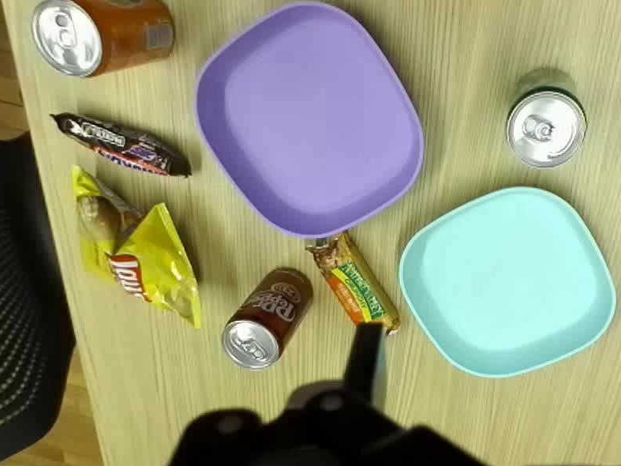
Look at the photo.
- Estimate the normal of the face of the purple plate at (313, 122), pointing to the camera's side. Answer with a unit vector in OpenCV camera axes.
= x=-0.31, y=0.38, z=-0.87
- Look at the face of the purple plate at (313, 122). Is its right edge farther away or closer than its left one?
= Closer.
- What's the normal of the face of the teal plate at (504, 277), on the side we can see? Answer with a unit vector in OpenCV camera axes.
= x=-0.30, y=0.39, z=-0.87
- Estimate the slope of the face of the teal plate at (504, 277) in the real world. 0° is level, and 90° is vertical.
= 0°.
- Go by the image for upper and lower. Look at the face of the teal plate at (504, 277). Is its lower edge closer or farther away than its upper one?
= Farther away.
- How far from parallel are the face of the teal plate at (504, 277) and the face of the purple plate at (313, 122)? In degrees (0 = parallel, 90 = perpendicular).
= 1°.
